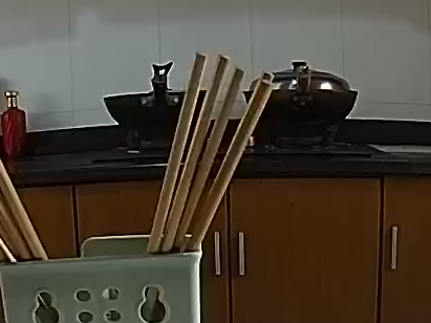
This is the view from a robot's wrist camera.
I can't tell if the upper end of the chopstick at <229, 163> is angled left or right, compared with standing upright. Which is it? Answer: right
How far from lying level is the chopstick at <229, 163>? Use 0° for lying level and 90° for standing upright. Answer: 60 degrees
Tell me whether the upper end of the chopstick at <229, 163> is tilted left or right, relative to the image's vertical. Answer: right
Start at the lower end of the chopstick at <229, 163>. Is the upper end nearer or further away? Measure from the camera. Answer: nearer
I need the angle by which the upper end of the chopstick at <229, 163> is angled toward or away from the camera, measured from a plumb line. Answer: 19 degrees toward
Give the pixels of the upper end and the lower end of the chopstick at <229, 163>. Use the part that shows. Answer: <270, 77> and <189, 249>
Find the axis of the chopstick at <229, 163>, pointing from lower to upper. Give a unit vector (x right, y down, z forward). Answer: (0.39, -0.85, -0.35)
